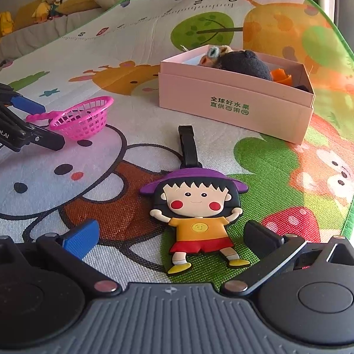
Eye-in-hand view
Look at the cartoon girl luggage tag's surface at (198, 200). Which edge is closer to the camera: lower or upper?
lower
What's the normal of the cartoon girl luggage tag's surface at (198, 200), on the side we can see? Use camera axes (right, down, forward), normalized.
(0.02, -0.73, -0.69)
